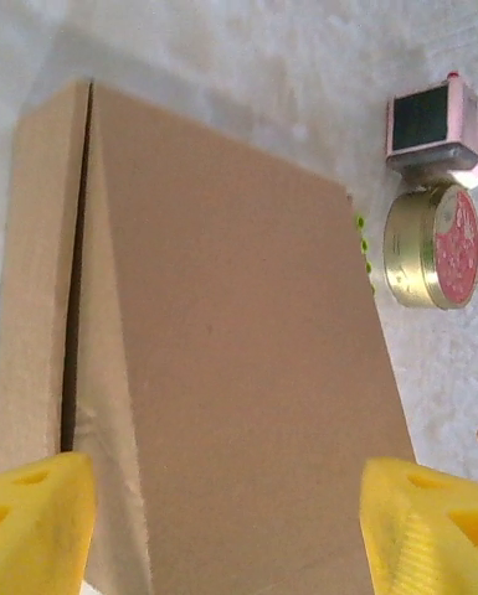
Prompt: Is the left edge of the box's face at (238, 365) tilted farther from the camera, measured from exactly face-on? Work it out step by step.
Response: Normal (right, down, forward): [0.69, -0.29, -0.66]
Result: No.

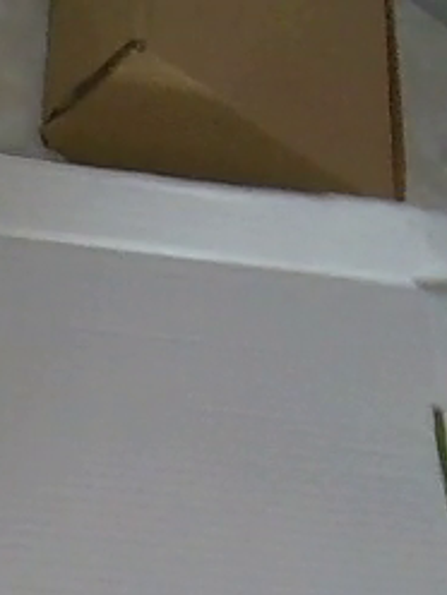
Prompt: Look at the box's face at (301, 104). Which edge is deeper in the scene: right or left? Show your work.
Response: Normal (right, down, forward): [0.74, -0.38, -0.55]
Result: Right.

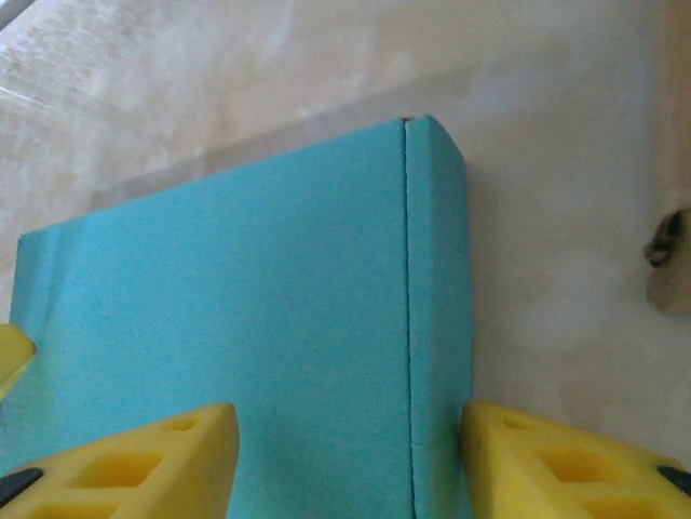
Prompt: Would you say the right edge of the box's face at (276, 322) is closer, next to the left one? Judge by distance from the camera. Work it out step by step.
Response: Normal (right, down, forward): [-0.52, -0.12, -0.85]
Result: Yes.

